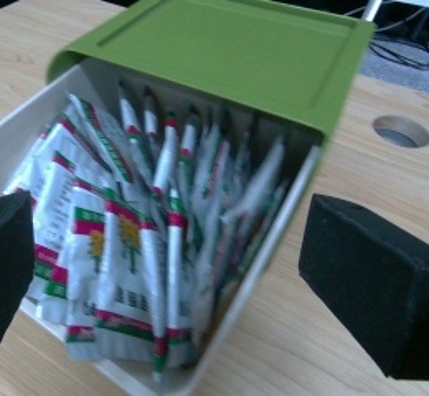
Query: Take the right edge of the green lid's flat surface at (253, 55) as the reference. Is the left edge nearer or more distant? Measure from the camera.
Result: nearer
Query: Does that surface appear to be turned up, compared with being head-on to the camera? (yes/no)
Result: yes
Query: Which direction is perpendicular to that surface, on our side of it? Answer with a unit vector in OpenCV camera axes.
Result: x=0.13, y=-0.69, z=-0.71
